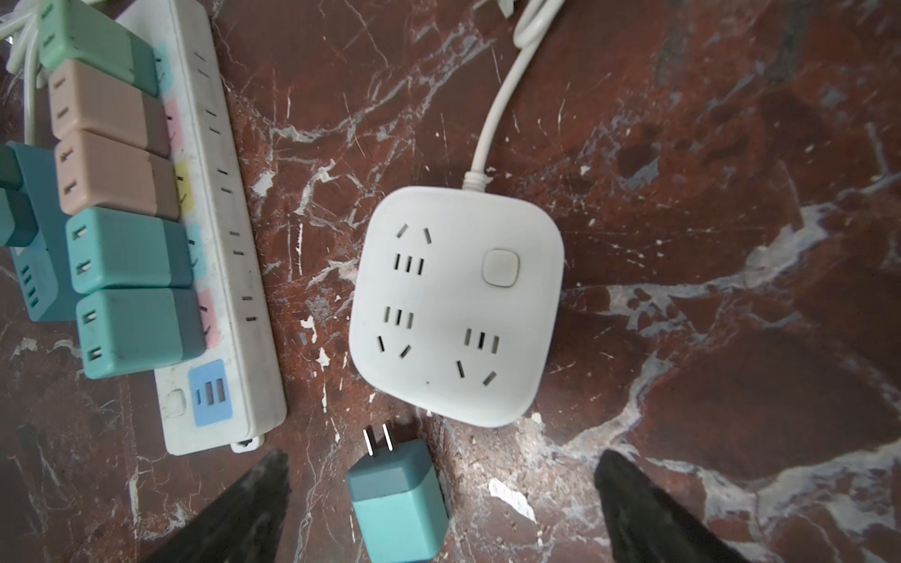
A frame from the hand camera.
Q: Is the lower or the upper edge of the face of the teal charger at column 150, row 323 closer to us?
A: lower
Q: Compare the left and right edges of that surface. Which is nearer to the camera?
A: left
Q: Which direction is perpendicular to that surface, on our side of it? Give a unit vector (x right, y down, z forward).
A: [0.90, -0.31, -0.30]
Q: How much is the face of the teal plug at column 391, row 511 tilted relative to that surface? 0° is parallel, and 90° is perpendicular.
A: 88°
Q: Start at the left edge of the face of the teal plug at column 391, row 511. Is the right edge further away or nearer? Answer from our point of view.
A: nearer
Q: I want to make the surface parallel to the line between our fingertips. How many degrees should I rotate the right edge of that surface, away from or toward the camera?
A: turn it 19° away from the camera
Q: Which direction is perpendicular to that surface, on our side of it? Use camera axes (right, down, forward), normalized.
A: [-0.28, 0.01, -0.96]
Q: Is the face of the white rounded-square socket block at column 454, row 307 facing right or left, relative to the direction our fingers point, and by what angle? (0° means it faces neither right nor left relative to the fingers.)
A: 23° left
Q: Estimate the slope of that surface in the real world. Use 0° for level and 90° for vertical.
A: 1°
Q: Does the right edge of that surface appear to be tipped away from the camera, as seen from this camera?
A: no
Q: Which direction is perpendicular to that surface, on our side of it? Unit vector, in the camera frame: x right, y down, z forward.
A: [-0.31, -0.04, -0.95]
